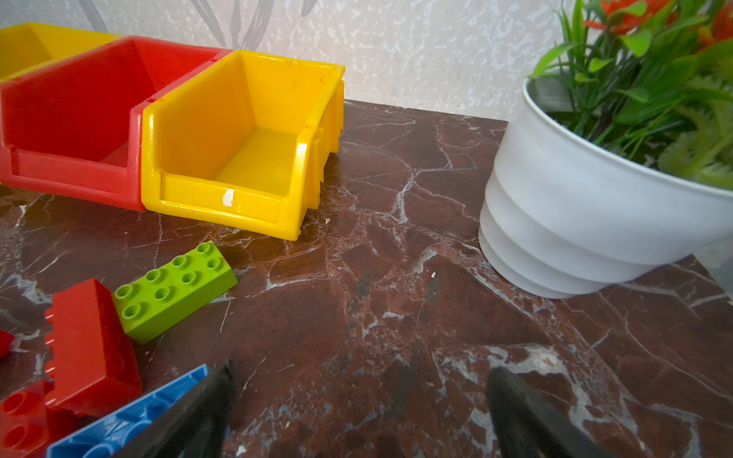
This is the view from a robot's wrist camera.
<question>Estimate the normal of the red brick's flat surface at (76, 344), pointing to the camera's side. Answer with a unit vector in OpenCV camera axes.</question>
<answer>(0.13, -0.73, -0.67)</answer>
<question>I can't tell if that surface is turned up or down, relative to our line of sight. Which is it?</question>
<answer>up</answer>
